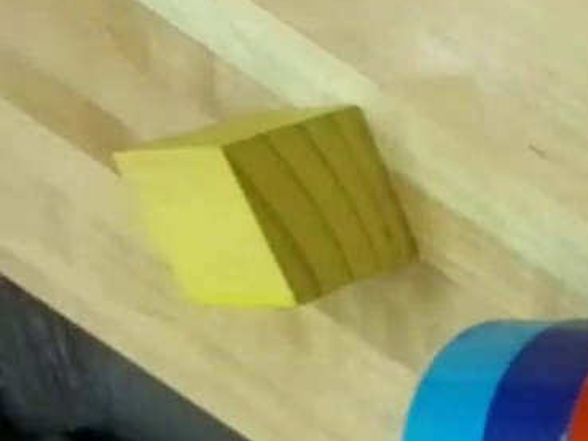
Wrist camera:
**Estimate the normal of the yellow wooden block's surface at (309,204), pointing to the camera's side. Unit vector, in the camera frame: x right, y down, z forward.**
[0.61, -0.05, -0.79]

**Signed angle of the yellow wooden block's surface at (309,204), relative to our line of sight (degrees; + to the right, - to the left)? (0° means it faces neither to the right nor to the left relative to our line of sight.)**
38

